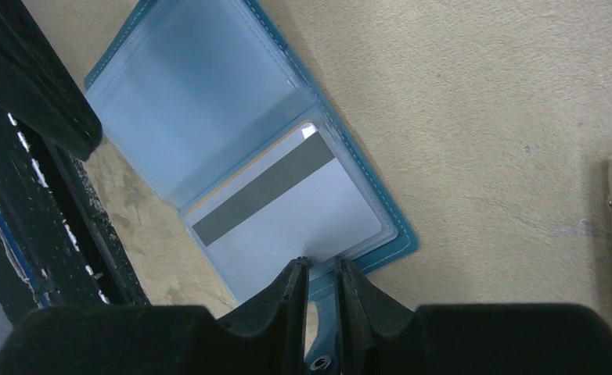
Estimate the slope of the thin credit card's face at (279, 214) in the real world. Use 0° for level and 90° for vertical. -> 1°
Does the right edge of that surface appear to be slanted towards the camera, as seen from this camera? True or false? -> True
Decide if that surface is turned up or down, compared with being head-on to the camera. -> Down
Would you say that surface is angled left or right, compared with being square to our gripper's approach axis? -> Left
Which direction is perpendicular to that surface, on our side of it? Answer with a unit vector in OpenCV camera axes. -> [-0.36, 0.23, -0.90]
